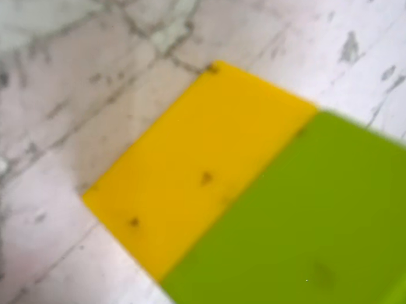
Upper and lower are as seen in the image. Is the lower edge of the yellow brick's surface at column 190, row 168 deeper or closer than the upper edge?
closer

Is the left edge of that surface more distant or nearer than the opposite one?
more distant

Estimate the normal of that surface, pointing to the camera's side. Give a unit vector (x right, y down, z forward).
x=-0.22, y=-0.57, z=-0.79

